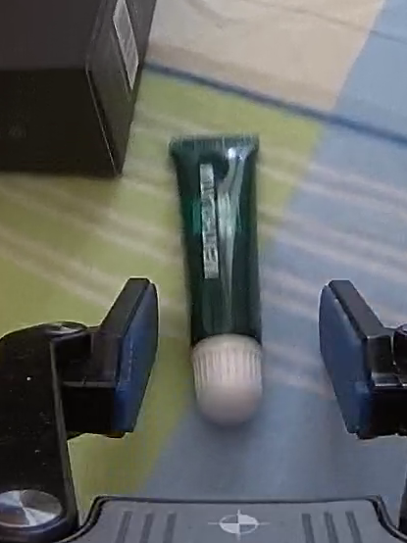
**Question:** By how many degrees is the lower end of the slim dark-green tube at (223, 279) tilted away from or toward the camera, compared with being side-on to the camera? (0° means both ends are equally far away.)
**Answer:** 29° toward the camera

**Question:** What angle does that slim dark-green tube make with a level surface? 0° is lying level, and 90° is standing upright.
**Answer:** 1°

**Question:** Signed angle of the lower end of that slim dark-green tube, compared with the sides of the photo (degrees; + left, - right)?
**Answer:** -1

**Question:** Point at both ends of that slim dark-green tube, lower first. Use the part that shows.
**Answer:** (227, 424) and (220, 134)

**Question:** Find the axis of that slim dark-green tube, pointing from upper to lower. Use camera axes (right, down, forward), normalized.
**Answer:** x=0.00, y=0.88, z=-0.48

